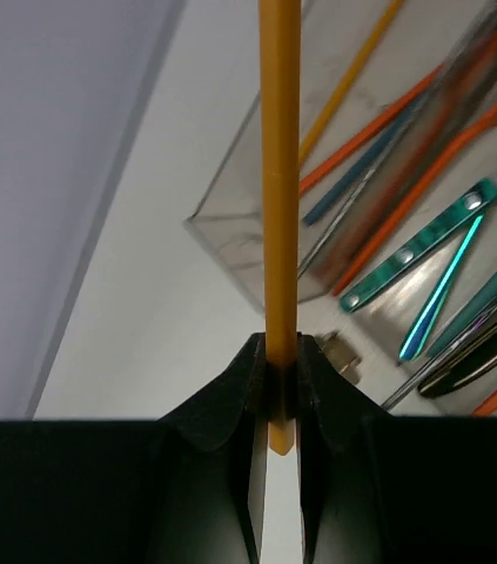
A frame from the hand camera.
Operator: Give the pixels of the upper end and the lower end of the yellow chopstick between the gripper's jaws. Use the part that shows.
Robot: (281, 0) and (282, 454)
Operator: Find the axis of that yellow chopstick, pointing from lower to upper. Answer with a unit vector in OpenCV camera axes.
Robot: x=-0.04, y=-0.85, z=-0.53
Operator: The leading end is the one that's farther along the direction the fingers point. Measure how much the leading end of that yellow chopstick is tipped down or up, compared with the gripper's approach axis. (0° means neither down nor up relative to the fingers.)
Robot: Up by 73 deg
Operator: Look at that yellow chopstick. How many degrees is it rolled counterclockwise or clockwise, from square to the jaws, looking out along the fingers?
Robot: Clockwise by 1 deg
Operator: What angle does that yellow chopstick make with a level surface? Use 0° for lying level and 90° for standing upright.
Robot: 17 deg
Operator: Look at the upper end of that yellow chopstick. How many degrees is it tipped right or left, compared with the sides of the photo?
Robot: 0 deg
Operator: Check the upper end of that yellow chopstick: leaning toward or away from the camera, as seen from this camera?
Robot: Toward the camera
